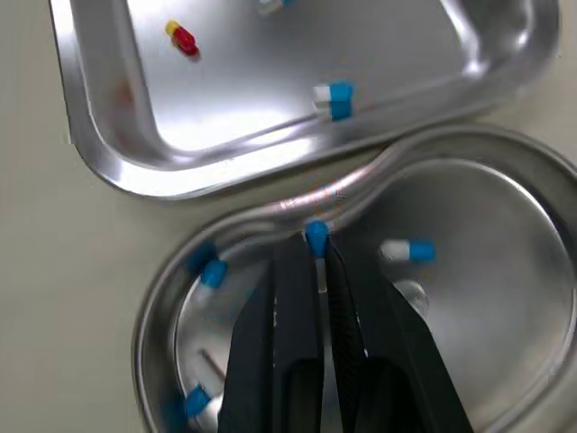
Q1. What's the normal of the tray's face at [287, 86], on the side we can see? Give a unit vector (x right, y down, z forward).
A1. [-0.03, -0.27, -0.96]

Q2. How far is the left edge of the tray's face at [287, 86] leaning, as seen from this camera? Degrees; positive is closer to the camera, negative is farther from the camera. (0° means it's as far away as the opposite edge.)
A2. -3

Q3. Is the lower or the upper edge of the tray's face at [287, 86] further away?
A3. The upper edge

